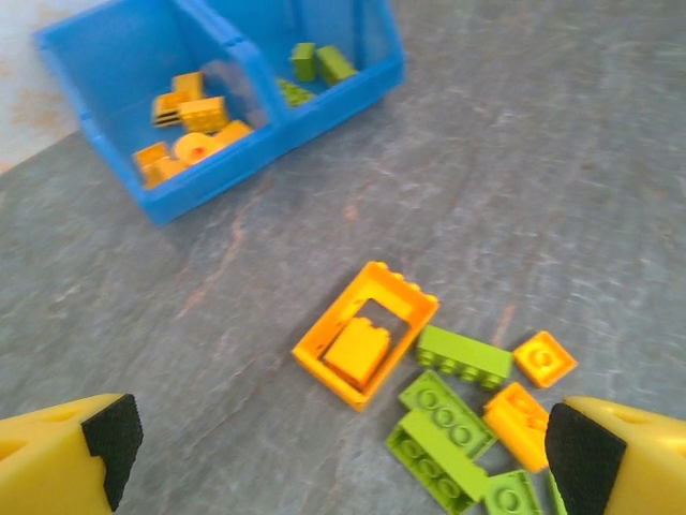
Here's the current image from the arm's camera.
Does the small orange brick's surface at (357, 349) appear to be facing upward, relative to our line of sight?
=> yes
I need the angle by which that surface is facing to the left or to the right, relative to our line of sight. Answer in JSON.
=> {"direction": "left", "degrees": 4}
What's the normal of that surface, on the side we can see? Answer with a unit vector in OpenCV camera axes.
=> x=-0.10, y=-0.50, z=-0.86
